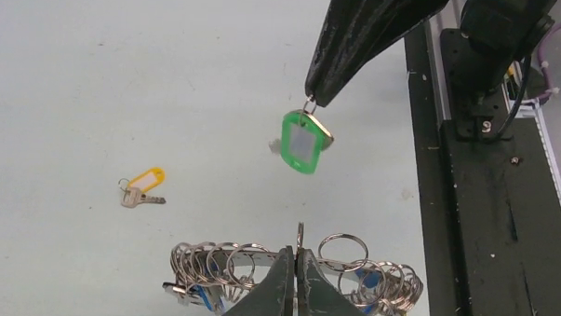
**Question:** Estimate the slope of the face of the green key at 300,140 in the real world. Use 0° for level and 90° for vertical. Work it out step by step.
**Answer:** Normal (right, down, forward): [-0.51, 0.54, -0.67]
Up: [-0.07, -0.56, -0.83]
Result: 73 degrees.

